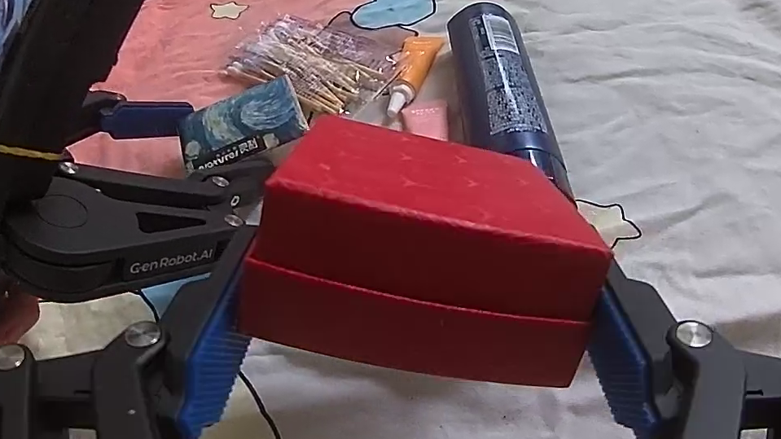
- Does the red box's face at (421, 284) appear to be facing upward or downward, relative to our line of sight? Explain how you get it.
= Normal (right, down, forward): (-0.02, 0.34, -0.94)
Result: down
